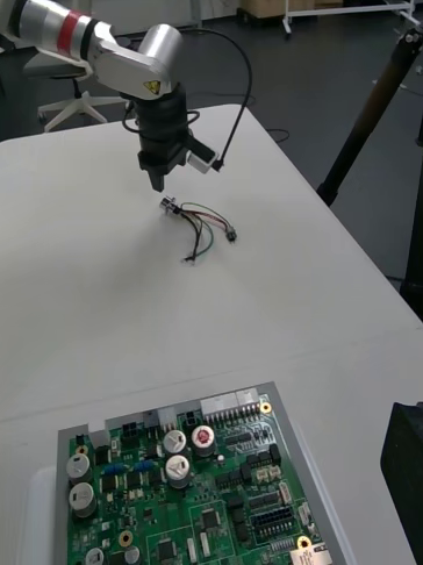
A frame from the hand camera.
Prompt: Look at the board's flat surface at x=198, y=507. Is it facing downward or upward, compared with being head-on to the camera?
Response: Up

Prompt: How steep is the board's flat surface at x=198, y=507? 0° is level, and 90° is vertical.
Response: 2°

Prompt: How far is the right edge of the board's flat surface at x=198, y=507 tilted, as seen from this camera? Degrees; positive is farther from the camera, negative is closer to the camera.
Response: -5

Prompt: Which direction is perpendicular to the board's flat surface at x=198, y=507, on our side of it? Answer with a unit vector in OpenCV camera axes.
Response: [-0.06, -0.70, -0.71]

